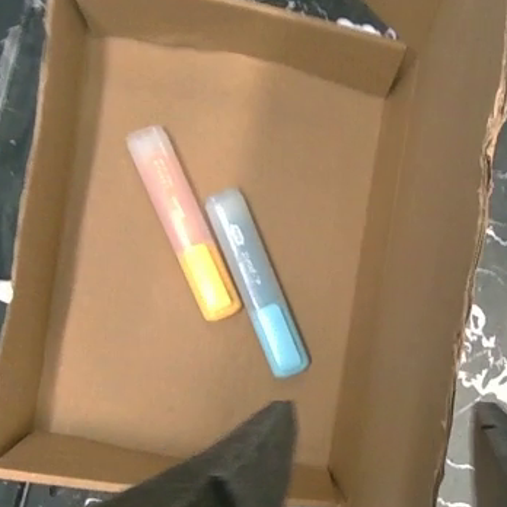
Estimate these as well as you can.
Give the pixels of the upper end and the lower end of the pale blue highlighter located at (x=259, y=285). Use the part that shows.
(x=222, y=190) and (x=293, y=375)
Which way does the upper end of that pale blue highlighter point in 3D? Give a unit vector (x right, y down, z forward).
[-0.34, -0.92, 0.19]
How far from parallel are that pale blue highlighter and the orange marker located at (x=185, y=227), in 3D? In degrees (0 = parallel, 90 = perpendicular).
6 deg
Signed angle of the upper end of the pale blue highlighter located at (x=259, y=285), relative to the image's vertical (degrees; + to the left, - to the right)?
21
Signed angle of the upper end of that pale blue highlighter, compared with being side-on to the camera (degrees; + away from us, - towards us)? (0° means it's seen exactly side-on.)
8
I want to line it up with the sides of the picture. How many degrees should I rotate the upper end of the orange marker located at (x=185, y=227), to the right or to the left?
turn it 24 deg right
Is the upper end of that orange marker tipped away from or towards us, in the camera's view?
away
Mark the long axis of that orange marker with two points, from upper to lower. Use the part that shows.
(x=140, y=129) and (x=225, y=317)
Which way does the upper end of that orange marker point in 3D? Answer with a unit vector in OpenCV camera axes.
[-0.39, -0.92, 0.09]
